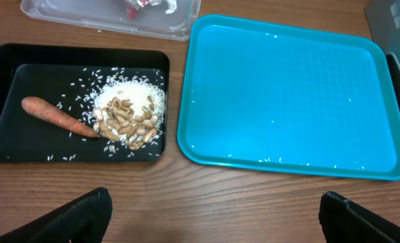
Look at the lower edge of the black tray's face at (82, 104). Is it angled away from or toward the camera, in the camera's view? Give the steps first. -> Normal (right, down, forward): x=0.05, y=-0.34, z=-0.94
Result: toward
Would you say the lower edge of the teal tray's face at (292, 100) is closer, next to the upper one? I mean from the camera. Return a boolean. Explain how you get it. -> Normal (right, down, forward): x=0.06, y=-0.35, z=-0.94
Result: true
